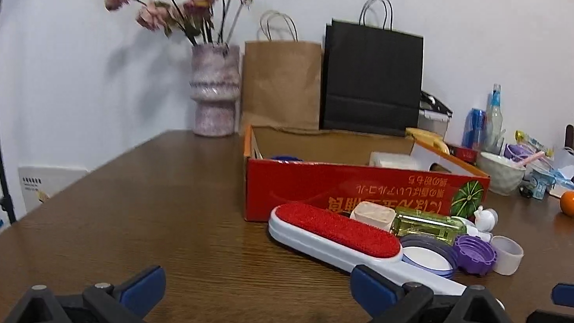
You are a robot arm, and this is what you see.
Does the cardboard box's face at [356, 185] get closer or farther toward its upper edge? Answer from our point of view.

closer

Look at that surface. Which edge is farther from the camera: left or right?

right

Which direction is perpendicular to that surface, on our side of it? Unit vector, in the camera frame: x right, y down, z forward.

x=0.10, y=0.32, z=-0.94

